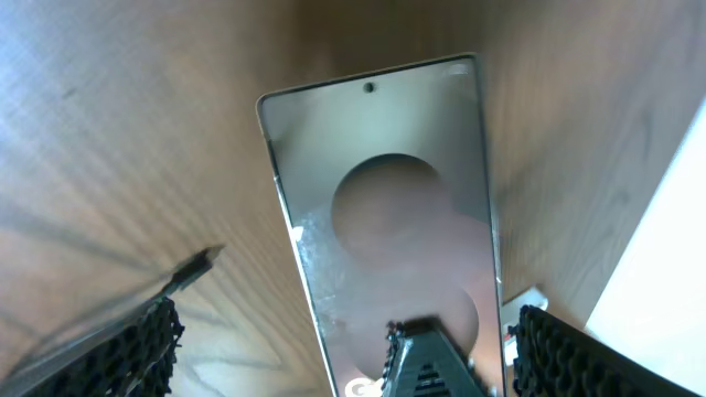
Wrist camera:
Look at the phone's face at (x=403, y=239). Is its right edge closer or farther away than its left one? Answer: farther away
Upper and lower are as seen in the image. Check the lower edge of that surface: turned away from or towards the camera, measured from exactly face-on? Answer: away from the camera
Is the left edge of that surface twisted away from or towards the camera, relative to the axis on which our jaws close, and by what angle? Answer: towards the camera by 6 deg
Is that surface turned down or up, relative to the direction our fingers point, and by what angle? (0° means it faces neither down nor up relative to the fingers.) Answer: up by 9 deg
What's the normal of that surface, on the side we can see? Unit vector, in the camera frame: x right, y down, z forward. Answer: [0.09, 0.29, -0.95]
